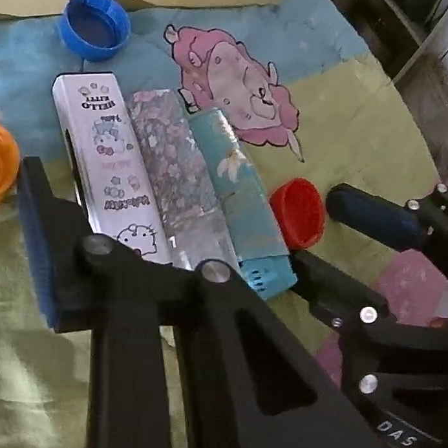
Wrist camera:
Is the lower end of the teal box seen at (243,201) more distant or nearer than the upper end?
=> Nearer
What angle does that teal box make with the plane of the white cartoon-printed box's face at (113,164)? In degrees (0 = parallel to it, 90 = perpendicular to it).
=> 7 degrees
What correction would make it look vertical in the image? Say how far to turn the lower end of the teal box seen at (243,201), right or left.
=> Turn it 21 degrees left
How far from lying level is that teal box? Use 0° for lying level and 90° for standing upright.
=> 7 degrees
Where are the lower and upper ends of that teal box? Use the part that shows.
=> (274,296) and (203,107)
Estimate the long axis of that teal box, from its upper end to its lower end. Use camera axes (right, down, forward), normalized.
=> (0.36, 0.90, -0.25)
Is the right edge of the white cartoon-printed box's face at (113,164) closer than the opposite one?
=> No
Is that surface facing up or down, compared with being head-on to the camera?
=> Up
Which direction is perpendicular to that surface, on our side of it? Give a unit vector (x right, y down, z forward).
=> (0.56, -0.31, -0.77)
